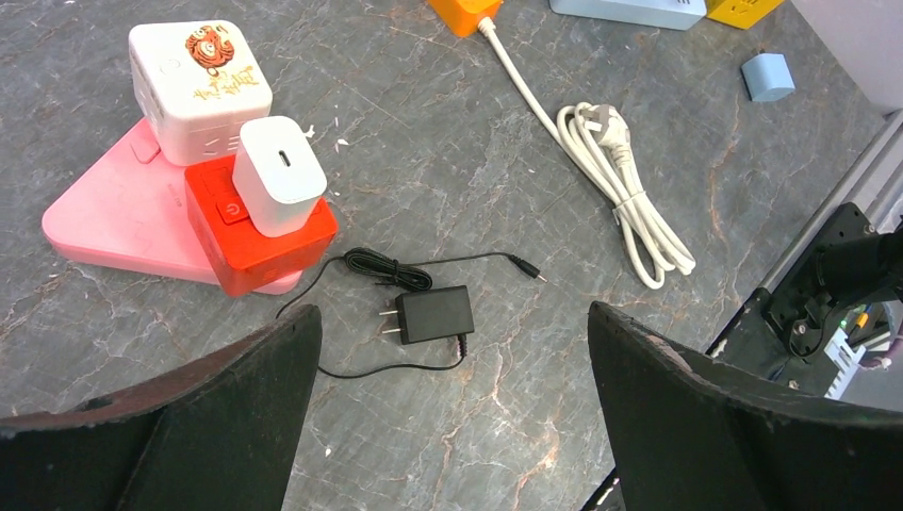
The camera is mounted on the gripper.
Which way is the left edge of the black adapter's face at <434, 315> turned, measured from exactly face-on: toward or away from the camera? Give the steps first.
Normal (right, down, forward): [0.29, -0.21, -0.93]
Result: toward
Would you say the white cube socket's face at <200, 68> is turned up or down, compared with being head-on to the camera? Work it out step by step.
Normal (right, down, forward): [0.46, -0.29, -0.84]
Result: up
